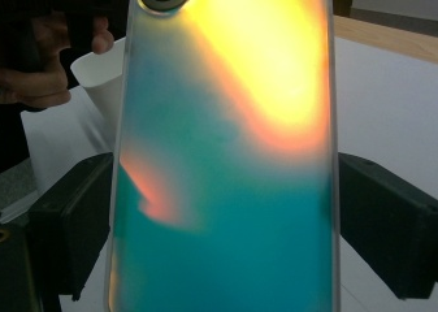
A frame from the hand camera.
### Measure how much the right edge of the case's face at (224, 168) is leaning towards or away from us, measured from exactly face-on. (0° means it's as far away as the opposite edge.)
Away by 2 degrees.

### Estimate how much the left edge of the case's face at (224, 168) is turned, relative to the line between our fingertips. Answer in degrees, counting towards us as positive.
-4

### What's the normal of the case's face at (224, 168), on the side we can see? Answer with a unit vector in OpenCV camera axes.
[0.02, -0.10, -0.99]

